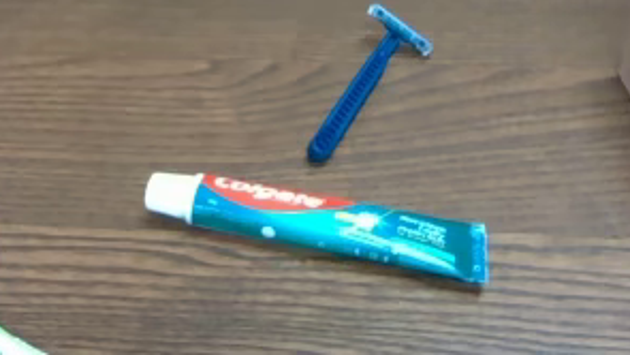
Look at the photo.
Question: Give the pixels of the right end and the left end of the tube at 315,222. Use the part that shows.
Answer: 488,255 and 146,189

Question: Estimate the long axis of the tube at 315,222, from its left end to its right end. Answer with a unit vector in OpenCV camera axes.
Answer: x=0.98, y=0.18, z=-0.11

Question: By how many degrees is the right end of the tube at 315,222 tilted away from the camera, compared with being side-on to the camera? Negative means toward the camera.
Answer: -6

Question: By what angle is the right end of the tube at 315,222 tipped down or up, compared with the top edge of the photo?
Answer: 11° down

